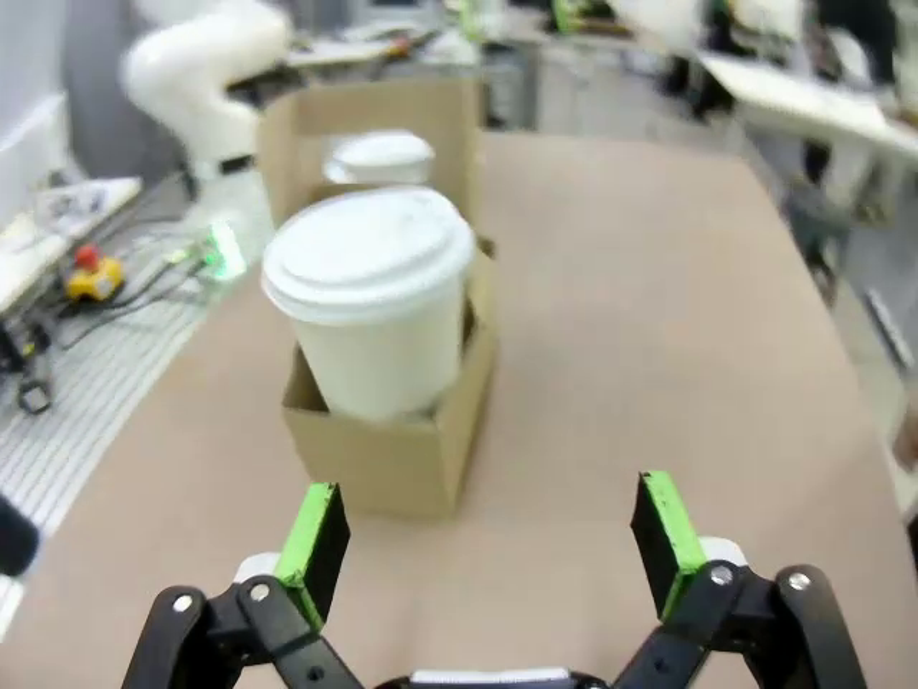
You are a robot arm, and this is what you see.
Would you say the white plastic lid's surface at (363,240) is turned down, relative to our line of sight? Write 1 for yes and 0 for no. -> 0
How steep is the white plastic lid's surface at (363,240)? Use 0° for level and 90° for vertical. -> 10°
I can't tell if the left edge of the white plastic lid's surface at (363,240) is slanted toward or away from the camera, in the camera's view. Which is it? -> Away from the camera
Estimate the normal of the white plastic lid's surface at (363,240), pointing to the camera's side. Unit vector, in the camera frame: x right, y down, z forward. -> [-0.10, -0.64, -0.76]
